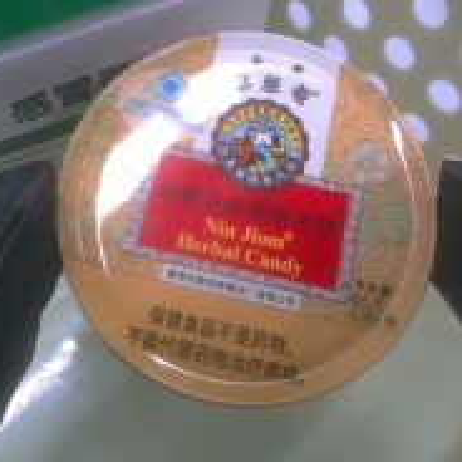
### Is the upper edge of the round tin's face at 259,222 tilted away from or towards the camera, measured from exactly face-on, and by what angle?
away from the camera by 8°

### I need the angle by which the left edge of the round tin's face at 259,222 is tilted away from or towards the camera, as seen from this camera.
towards the camera by 7°

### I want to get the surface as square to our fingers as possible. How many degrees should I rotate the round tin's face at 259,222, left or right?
0°

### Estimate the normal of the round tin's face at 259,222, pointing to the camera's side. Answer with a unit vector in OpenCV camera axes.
x=0.06, y=-0.12, z=-0.99

